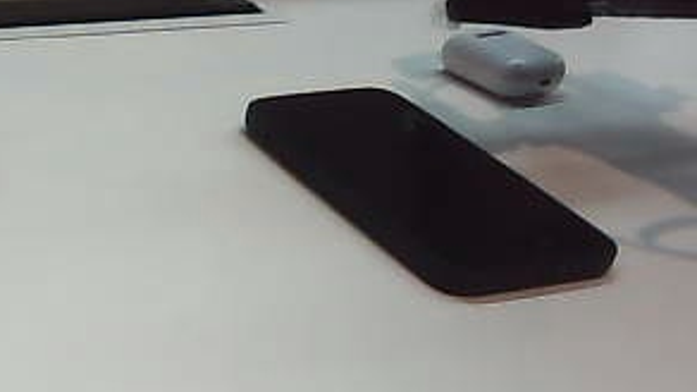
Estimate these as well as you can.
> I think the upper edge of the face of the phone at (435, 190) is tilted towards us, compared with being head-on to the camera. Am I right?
nope
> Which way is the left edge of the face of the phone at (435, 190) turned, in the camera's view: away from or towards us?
towards
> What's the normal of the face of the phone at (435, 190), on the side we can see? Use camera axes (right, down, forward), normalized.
(0.21, -0.88, -0.43)
